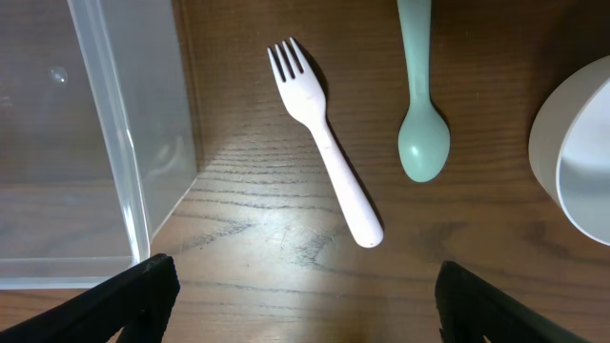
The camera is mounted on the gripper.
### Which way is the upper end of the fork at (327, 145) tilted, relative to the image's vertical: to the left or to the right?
left

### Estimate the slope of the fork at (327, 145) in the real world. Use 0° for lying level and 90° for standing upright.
2°

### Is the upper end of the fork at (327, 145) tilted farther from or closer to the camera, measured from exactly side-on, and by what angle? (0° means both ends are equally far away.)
closer by 19°

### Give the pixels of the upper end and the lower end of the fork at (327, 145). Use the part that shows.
(278, 42) and (374, 246)

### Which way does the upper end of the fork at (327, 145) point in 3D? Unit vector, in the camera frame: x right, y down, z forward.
x=-0.43, y=-0.84, z=-0.33

